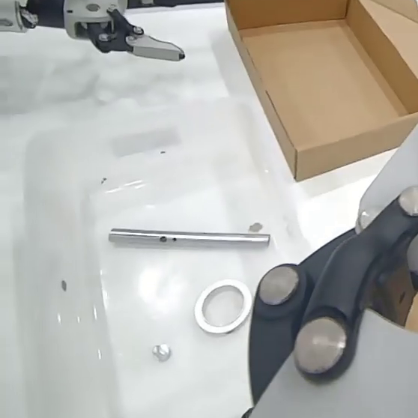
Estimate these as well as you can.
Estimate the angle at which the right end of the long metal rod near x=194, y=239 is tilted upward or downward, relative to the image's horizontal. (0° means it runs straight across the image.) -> downward by 2°
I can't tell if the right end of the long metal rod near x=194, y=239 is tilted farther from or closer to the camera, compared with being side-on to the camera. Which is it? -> closer to the camera
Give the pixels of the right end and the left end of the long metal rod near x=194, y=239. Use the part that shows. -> x=270, y=240 and x=108, y=236
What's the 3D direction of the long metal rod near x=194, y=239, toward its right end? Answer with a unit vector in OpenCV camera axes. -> x=0.97, y=0.12, z=-0.23
